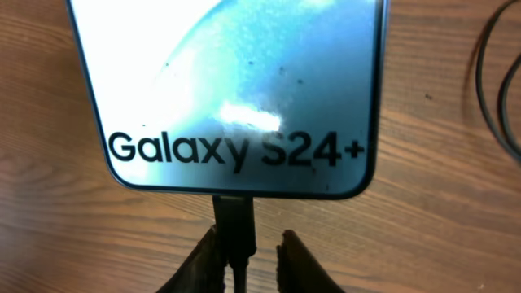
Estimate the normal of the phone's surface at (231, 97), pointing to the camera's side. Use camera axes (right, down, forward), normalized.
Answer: x=-0.12, y=0.29, z=-0.95
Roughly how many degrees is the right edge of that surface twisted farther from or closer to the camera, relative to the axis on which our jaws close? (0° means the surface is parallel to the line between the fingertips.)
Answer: 7° closer to the camera
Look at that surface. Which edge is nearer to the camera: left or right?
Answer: the right edge
